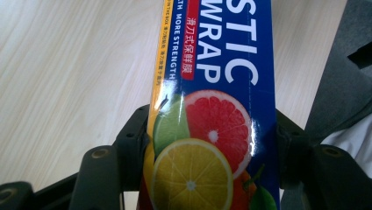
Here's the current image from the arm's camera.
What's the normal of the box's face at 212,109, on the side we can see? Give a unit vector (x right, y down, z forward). x=0.09, y=-0.24, z=-0.97
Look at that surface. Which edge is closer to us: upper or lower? lower
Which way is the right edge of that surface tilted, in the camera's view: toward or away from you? away
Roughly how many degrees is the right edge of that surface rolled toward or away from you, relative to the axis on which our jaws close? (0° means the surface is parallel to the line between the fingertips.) away by 5°
